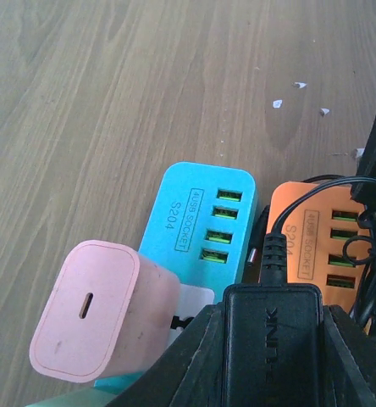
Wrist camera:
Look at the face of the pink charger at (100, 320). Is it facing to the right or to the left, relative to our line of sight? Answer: To the left.
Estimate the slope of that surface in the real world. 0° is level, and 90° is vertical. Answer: 1 deg.
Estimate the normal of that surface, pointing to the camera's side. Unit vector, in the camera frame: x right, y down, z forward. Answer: [-0.24, -0.38, -0.89]
